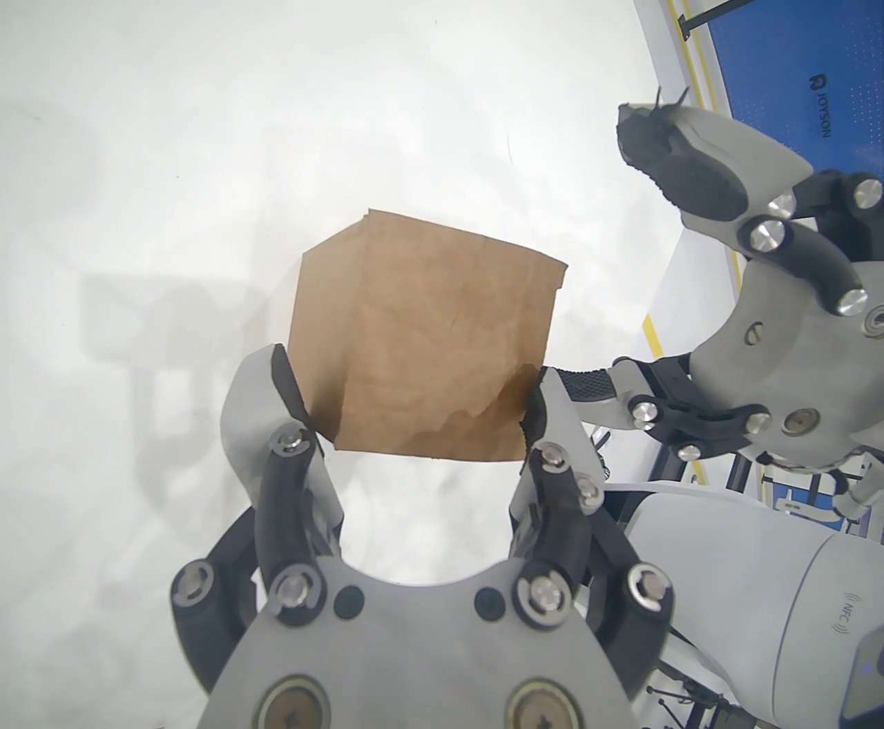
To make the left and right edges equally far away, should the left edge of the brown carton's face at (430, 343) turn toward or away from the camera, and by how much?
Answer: Turn it 18 degrees away from the camera
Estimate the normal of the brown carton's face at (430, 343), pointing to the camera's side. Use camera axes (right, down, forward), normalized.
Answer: (0.35, 0.08, -0.93)
